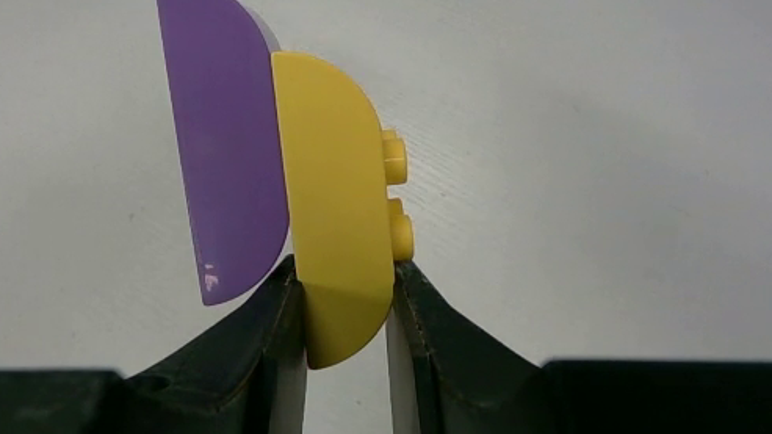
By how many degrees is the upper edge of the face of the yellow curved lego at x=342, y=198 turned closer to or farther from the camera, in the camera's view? 11 degrees closer
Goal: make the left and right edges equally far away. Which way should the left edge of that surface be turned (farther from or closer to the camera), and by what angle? Turn it 4 degrees farther from the camera
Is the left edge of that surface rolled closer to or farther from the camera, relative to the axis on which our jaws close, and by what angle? 5 degrees closer
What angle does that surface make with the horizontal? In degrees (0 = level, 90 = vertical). 29 degrees
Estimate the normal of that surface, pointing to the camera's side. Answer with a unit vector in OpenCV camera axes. x=0.14, y=0.21, z=-0.97
